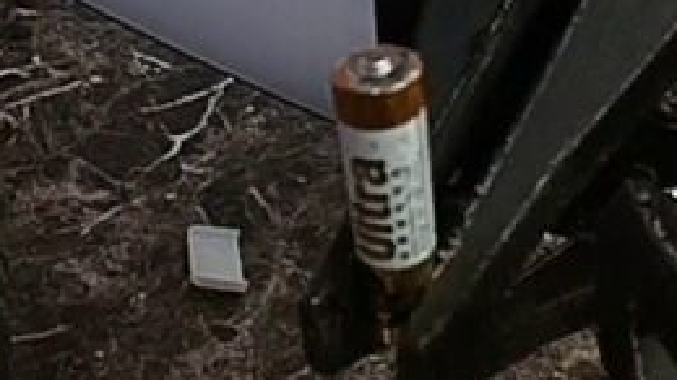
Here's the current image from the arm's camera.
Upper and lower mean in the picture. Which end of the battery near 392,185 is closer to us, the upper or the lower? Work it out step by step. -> Ends: lower 407,324; upper 376,47
Axis, upper to lower (right, down, forward): [0.11, 0.75, 0.65]
Result: Upper.
